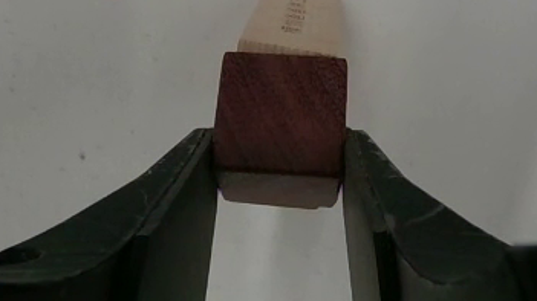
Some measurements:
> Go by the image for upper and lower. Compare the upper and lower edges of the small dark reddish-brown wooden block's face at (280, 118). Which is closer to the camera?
The lower edge.
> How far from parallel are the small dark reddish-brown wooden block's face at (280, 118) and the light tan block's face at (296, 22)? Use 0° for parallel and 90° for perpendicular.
50 deg.
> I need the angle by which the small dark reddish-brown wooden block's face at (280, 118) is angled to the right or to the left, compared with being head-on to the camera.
0 deg.
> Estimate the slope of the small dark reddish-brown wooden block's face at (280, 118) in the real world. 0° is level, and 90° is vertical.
40 deg.
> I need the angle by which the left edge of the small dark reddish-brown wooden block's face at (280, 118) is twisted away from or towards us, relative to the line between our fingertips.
Towards us by 2 deg.
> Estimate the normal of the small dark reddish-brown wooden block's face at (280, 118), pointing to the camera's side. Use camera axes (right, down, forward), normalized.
[-0.02, -0.22, -0.98]
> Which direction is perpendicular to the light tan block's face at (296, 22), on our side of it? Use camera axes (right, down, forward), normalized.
[0.11, -0.88, -0.46]
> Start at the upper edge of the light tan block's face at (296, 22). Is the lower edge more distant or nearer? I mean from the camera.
Nearer.
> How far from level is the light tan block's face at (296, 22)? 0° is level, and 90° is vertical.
90 deg.
